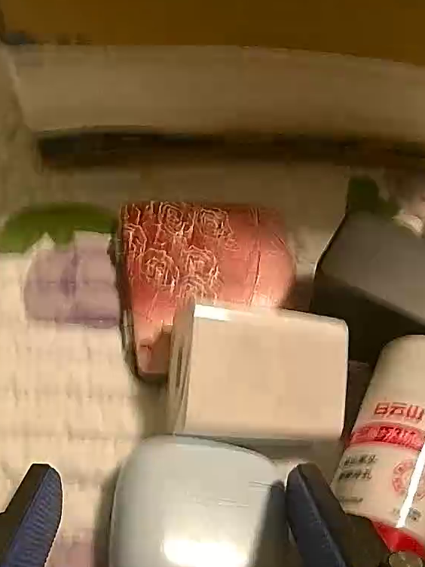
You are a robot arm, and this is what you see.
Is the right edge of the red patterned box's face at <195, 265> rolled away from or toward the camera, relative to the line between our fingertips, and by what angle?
away by 8°
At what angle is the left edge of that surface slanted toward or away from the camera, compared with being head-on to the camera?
toward by 14°
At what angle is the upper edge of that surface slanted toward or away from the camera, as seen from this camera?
away by 35°
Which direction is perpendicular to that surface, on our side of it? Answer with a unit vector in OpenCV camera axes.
x=0.23, y=-0.53, z=-0.81
